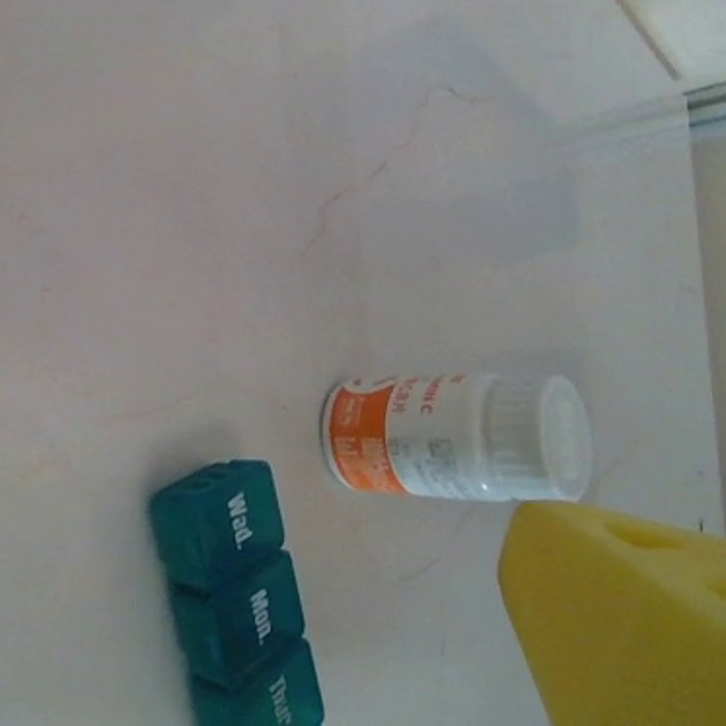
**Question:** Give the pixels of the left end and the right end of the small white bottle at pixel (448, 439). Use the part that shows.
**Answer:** (321, 434) and (591, 444)

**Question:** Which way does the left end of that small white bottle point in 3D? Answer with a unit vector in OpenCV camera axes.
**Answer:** x=-0.86, y=0.05, z=0.50

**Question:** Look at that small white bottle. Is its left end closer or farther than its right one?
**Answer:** farther

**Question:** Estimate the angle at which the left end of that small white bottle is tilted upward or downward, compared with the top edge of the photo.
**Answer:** 2 deg up

